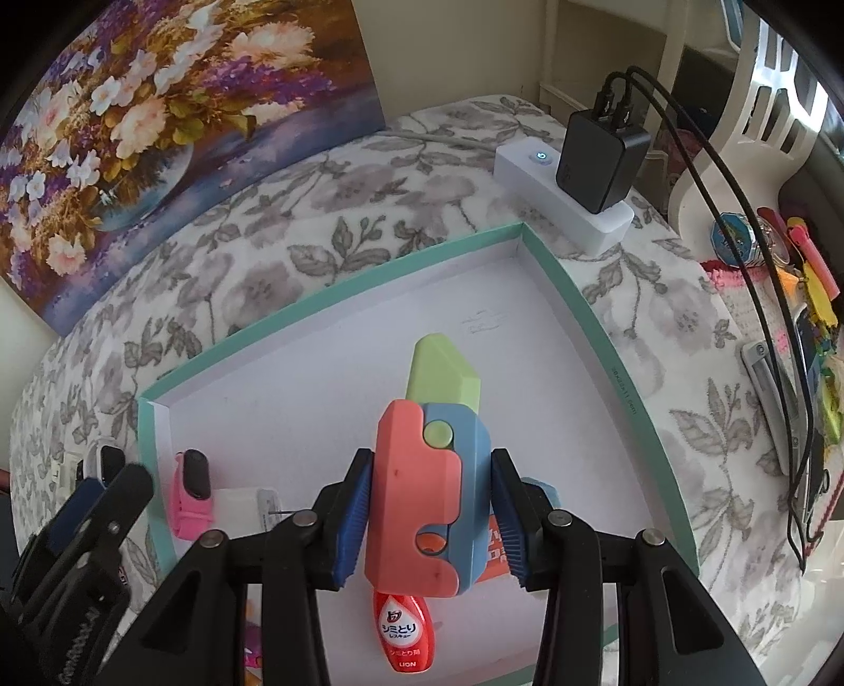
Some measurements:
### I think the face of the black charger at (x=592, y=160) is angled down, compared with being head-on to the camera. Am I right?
Yes

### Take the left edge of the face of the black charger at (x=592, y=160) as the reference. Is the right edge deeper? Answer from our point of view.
No

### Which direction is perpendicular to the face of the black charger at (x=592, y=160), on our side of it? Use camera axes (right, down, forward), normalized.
[-0.79, 0.59, -0.14]

